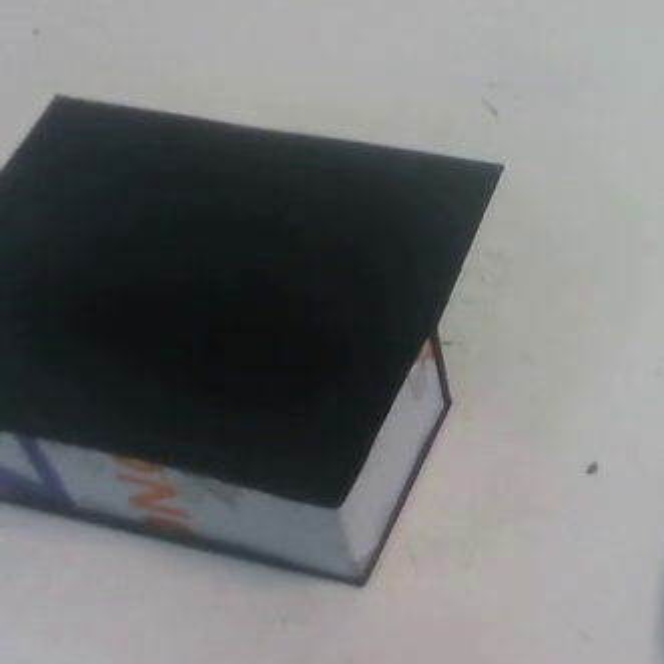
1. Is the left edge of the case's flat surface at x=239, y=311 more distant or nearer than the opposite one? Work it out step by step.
Normal (right, down, forward): (-0.21, -0.62, -0.76)
Result: More distant
